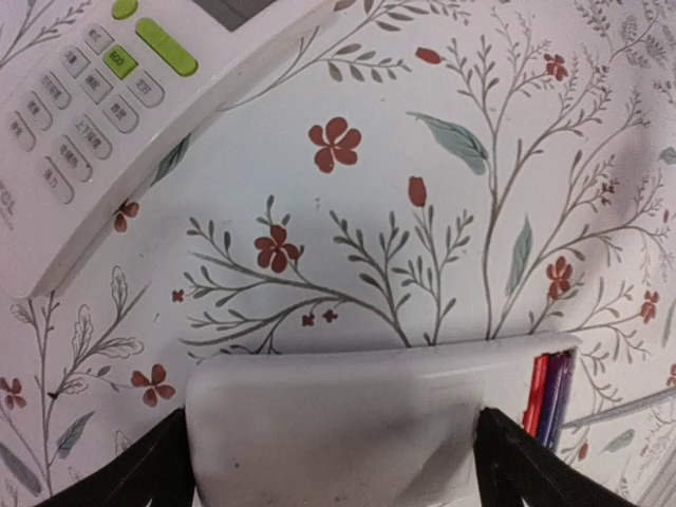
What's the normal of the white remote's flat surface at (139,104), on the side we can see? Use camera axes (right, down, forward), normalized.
[0.18, 0.03, -0.98]
